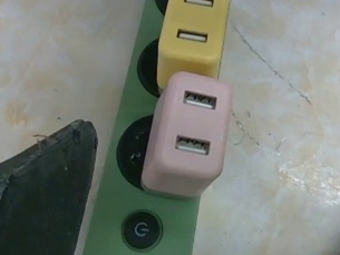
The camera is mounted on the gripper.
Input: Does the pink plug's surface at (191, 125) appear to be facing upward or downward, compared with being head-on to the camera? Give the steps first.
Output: Normal (right, down, forward): (0.11, -0.30, -0.95)
Result: upward
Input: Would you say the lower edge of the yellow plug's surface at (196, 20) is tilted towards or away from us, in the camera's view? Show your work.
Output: Normal (right, down, forward): (0.01, -0.36, -0.93)
Result: towards us
